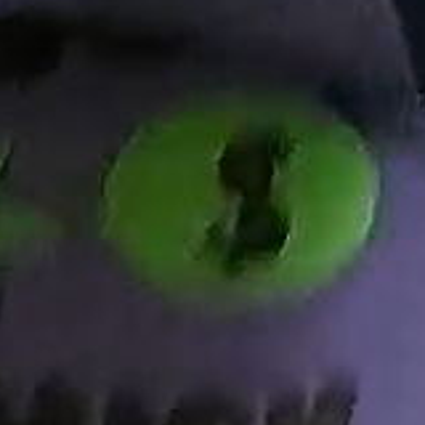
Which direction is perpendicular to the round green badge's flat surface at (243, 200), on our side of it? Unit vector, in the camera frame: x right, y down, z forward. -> [0.48, 0.07, -0.87]
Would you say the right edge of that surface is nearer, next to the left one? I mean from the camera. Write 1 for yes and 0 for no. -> 0
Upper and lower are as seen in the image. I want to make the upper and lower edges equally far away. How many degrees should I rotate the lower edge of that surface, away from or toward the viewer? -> Turn it toward the viewer by 4°
